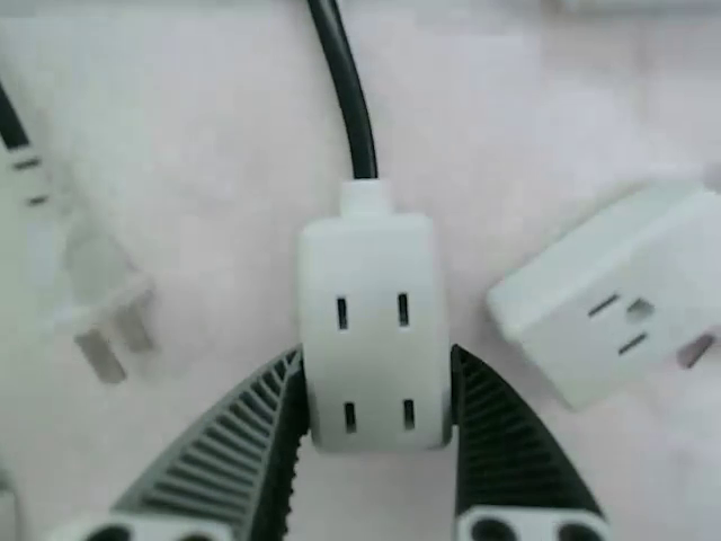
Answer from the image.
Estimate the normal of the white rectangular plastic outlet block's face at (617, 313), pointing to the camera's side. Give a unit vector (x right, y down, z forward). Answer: x=0.01, y=0.33, z=-0.94
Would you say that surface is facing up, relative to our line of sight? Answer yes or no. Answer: No.
